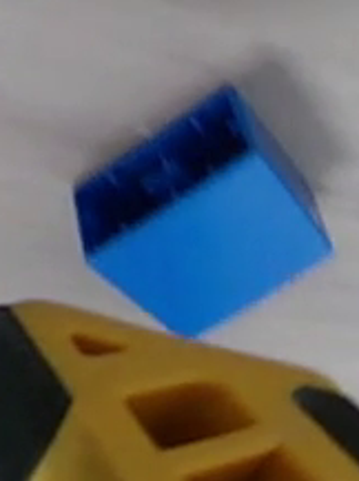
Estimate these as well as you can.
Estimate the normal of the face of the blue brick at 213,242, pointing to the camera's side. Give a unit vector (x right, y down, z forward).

x=0.22, y=0.77, z=-0.60

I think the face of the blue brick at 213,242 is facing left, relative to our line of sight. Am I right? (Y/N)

N

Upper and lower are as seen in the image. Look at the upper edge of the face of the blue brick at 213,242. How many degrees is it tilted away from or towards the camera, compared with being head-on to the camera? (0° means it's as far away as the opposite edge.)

towards by 52 deg

